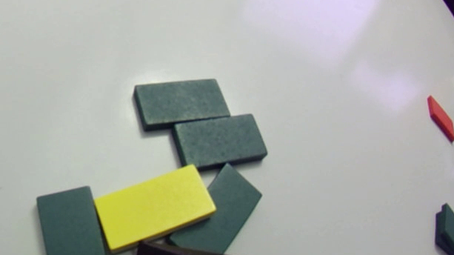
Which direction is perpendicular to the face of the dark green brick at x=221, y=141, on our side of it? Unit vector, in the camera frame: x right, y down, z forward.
[0.38, -0.50, -0.78]

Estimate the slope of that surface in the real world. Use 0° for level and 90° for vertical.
1°

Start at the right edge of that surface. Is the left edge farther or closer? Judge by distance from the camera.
Closer

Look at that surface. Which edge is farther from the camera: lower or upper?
Upper

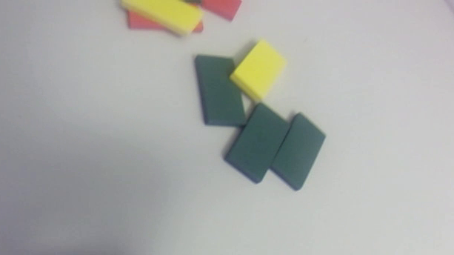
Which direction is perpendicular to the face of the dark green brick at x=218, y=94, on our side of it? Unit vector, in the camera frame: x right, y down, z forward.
[0.34, -0.39, -0.86]

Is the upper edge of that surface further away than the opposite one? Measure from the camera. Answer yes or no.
Yes

